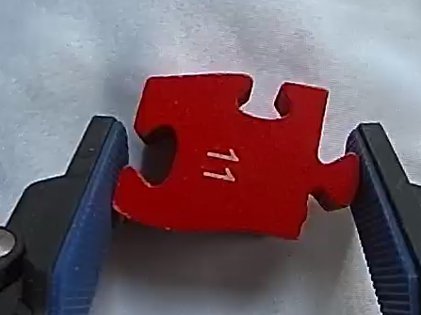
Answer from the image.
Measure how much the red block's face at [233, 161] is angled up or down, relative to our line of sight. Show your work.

Normal (right, down, forward): x=-0.01, y=-0.13, z=-0.99
Result: up by 7°

